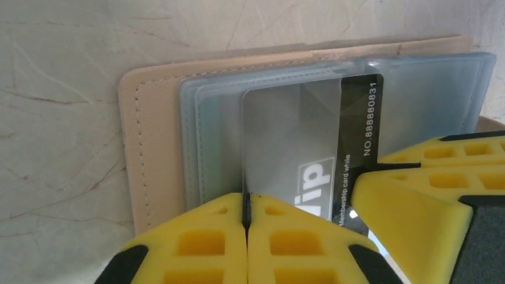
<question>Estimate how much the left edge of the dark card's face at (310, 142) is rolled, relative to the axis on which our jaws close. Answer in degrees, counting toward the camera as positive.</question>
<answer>23</answer>
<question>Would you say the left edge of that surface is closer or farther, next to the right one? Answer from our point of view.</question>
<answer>closer</answer>
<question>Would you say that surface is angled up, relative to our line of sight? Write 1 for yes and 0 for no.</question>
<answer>0</answer>
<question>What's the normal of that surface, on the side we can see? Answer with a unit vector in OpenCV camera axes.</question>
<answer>x=0.42, y=0.37, z=-0.83</answer>
